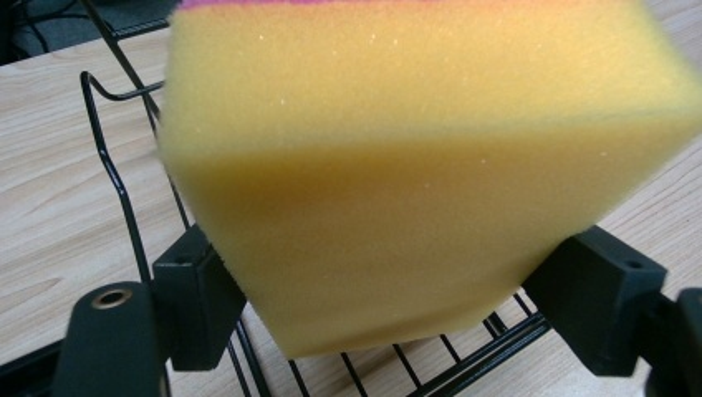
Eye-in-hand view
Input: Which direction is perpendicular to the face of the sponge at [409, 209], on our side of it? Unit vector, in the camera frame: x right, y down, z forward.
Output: [0.15, 0.82, -0.56]
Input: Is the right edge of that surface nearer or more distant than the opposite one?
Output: more distant
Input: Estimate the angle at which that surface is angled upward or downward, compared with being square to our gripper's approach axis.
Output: down by 38°
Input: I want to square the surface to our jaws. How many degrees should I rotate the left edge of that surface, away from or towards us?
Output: turn it away from us by 9°
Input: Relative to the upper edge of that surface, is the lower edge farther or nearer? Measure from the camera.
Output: farther
